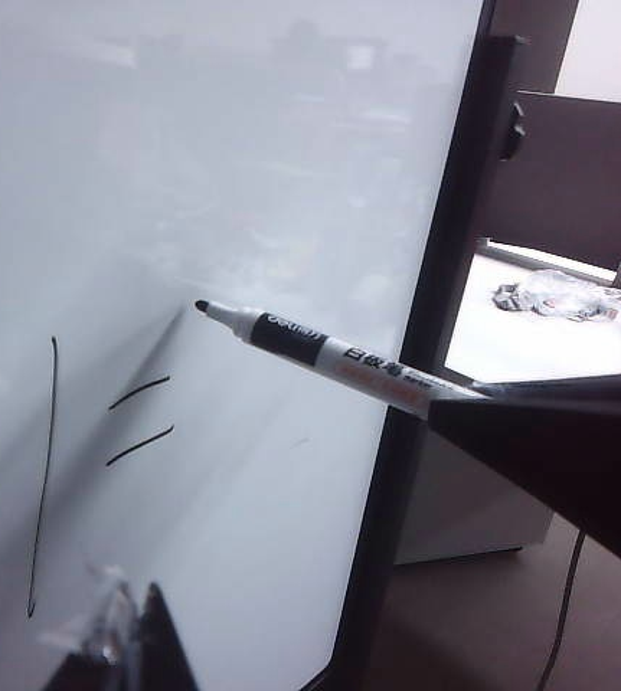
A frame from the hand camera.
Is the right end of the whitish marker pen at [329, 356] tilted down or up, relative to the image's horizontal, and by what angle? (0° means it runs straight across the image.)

22° down

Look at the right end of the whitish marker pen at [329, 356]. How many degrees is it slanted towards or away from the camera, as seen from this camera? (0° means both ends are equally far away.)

17° towards

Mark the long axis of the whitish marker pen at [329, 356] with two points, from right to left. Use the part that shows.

[475, 415] and [196, 303]

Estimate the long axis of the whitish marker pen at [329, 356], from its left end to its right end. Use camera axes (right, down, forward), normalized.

x=0.88, y=0.36, z=-0.31

